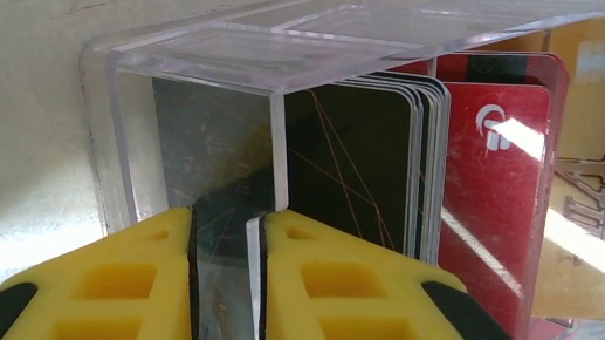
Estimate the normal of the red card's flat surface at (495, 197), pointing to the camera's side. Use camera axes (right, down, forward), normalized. (-0.10, 0.47, -0.87)
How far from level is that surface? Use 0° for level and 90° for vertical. 49 degrees
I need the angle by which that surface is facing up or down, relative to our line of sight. 31 degrees down
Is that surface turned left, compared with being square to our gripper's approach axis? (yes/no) yes
